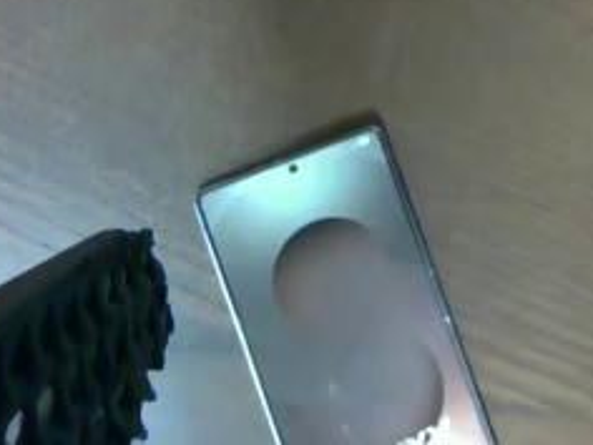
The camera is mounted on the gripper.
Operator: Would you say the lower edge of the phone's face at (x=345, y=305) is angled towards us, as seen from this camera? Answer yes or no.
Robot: no
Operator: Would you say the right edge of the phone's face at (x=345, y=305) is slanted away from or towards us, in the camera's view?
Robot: away
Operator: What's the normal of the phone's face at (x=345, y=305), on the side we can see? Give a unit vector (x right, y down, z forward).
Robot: (0.12, 0.09, -0.99)
